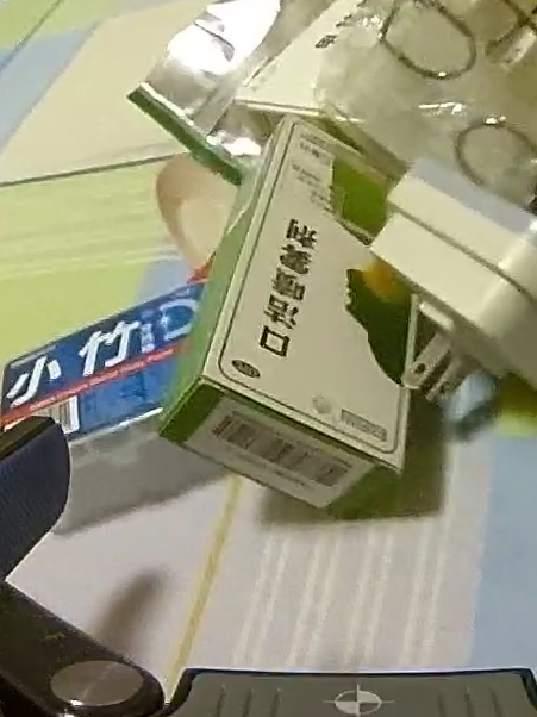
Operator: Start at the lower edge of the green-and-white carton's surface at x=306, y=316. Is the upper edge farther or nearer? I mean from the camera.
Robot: Farther
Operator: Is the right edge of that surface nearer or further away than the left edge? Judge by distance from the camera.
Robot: Further away
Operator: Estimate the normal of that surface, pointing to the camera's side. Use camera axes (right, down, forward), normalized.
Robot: x=0.44, y=-0.55, z=-0.71
